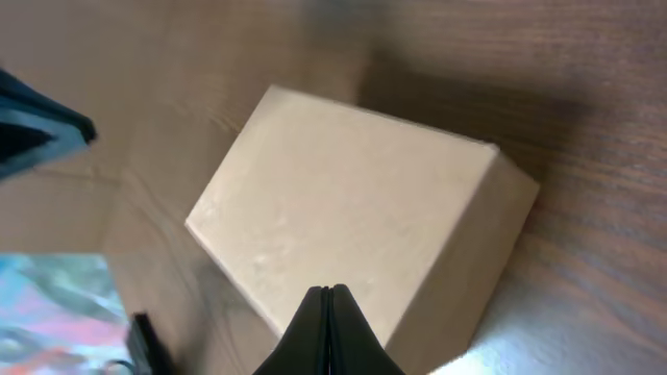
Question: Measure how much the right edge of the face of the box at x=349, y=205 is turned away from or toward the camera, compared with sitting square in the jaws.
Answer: Toward by 39°

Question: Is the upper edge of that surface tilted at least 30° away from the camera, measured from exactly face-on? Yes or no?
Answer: No

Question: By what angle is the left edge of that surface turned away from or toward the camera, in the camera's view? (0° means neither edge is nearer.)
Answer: Away by 37°

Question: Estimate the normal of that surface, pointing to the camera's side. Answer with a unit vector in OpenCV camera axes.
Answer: [-0.62, -0.24, -0.75]

